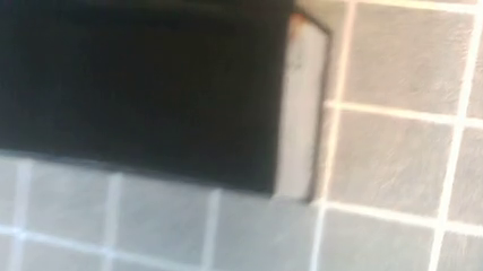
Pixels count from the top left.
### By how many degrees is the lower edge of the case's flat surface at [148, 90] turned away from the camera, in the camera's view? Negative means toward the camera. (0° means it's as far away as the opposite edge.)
-5

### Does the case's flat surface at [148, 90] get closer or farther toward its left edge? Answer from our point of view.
Farther

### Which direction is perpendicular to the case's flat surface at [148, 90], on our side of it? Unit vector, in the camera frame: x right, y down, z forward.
[-0.49, -0.03, -0.87]

